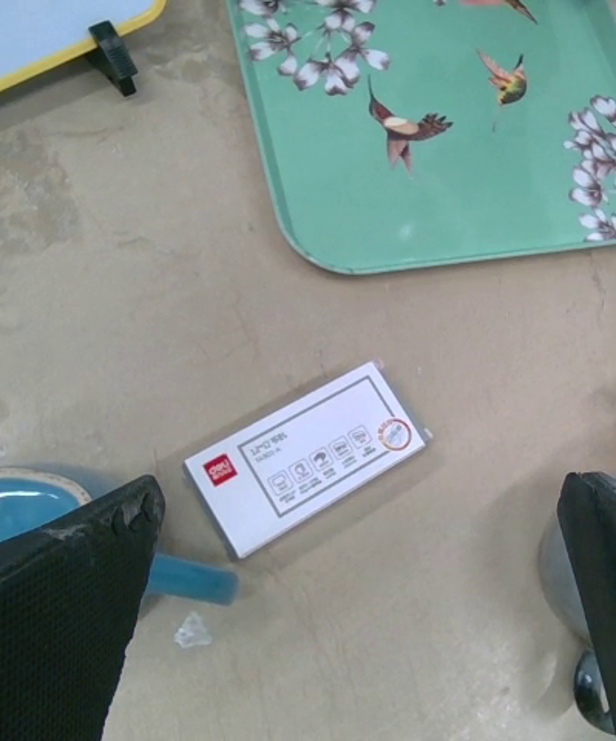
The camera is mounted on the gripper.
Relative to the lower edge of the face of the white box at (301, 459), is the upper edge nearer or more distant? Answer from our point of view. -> More distant
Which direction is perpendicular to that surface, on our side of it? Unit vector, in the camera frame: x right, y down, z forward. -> (0.10, -0.33, -0.94)
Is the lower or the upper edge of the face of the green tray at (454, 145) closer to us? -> The lower edge
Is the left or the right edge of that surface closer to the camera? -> The left edge
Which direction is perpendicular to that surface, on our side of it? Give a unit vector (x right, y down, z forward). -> (0.11, -0.34, -0.94)
